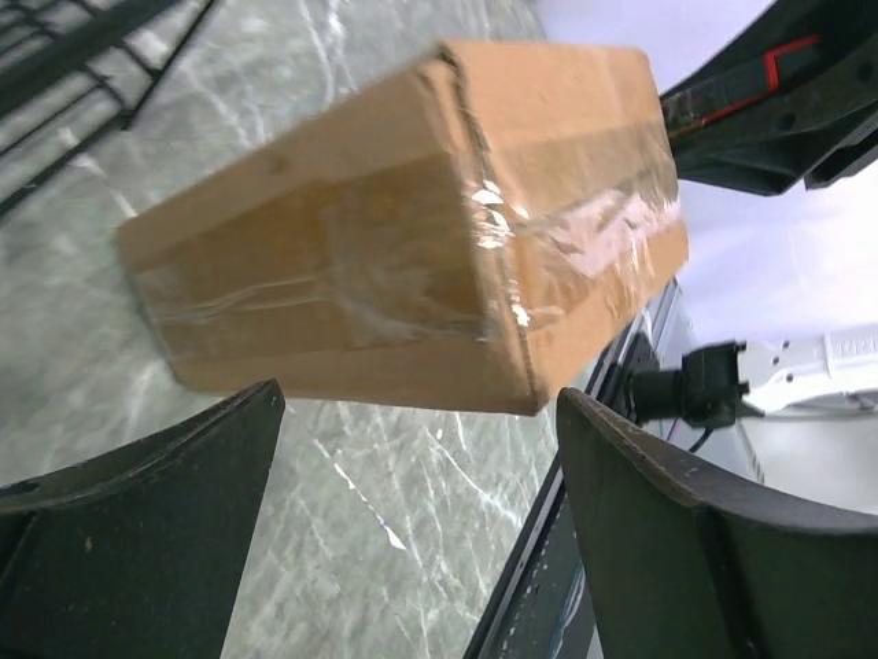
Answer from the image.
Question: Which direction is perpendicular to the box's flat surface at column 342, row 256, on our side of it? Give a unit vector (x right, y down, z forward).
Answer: [-0.60, 0.38, -0.70]

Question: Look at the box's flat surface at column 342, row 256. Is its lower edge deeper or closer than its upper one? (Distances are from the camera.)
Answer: deeper

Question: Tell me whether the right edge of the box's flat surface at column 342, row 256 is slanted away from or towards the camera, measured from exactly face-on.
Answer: towards

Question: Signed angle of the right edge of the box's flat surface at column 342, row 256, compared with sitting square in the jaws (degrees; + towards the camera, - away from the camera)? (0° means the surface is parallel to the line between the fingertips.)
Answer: 36

